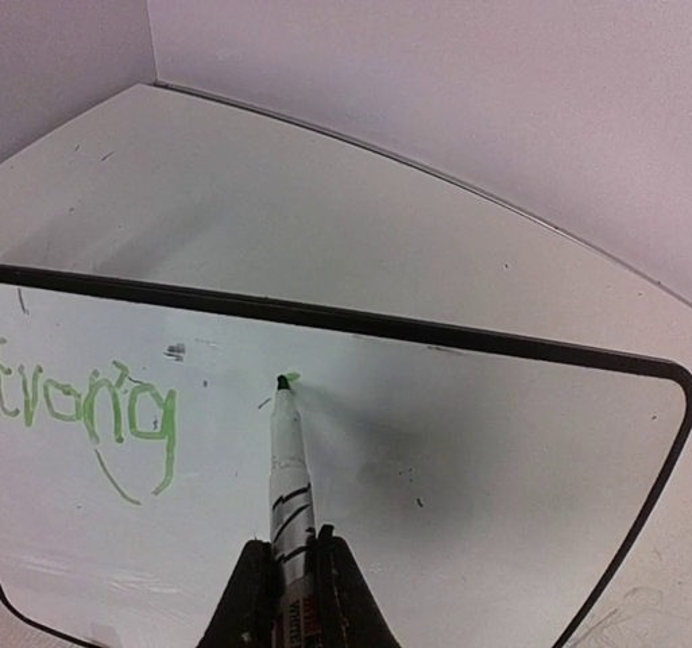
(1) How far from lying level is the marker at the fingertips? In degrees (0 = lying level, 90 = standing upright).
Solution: 30 degrees.
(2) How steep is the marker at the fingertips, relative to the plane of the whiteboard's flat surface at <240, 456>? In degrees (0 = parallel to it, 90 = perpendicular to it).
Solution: 79 degrees.
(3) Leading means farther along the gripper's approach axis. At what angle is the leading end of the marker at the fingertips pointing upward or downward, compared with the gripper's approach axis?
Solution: Downward by 4 degrees.
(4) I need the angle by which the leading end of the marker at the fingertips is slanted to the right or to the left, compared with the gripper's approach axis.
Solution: To the left by 3 degrees.
